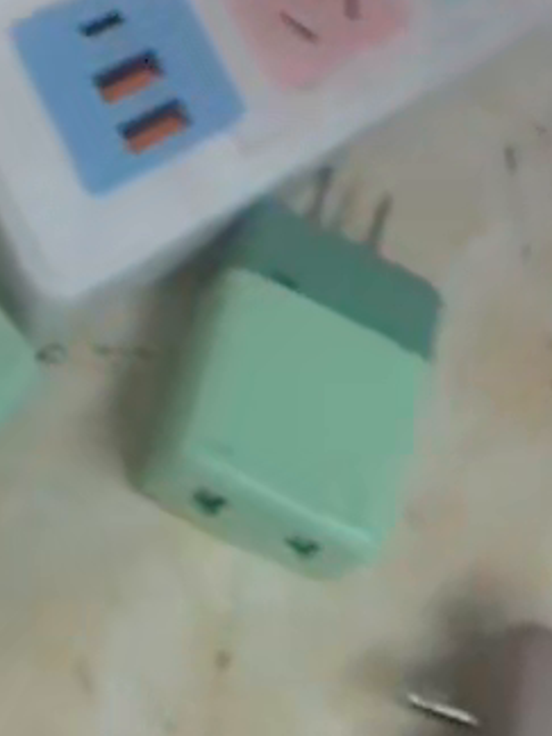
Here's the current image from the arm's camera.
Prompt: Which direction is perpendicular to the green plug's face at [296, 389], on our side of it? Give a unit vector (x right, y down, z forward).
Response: x=0.29, y=-0.22, z=-0.93

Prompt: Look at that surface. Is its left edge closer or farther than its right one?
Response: closer

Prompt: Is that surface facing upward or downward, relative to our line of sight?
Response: up

